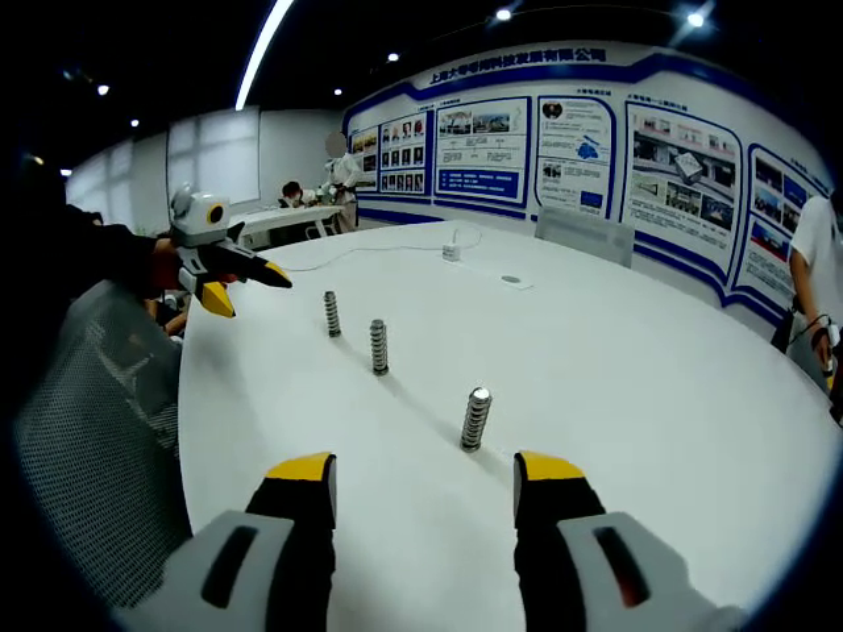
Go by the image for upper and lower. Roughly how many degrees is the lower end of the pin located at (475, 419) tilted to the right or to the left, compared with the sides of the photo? 13 degrees to the left
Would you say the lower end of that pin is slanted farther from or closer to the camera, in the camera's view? farther from the camera
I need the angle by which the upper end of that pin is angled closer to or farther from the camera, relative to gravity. 2 degrees farther from the camera
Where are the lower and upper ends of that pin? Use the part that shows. (468, 451) and (482, 387)
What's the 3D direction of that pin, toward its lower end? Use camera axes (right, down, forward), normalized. [-0.03, 0.90, 0.43]
